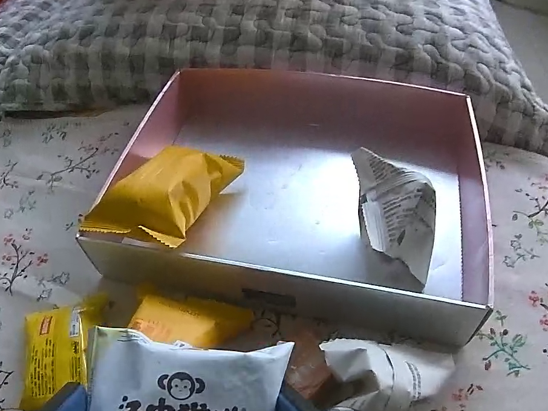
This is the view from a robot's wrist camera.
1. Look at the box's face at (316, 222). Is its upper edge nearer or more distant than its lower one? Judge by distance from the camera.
more distant
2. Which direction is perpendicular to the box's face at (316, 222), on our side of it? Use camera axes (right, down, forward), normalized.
(-0.06, -0.66, -0.75)
